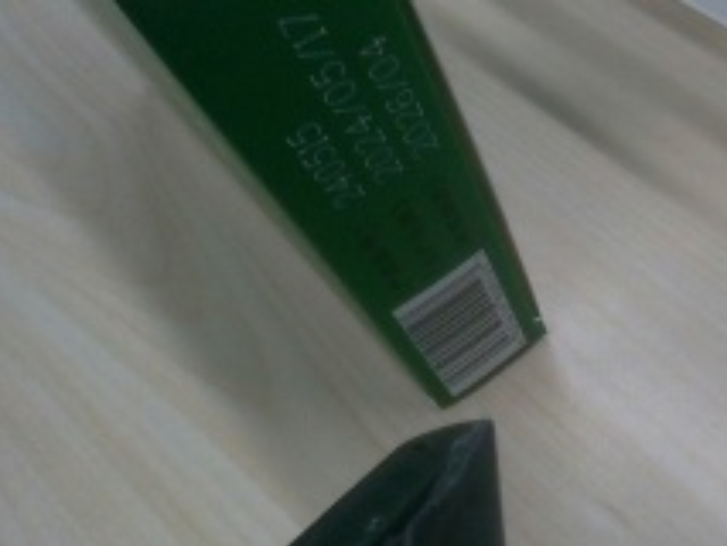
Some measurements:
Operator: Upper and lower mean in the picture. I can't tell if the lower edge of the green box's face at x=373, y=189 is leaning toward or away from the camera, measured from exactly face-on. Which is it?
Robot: away
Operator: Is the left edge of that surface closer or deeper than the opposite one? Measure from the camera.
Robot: closer
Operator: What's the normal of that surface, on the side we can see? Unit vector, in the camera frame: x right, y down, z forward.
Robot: x=0.46, y=0.52, z=-0.72
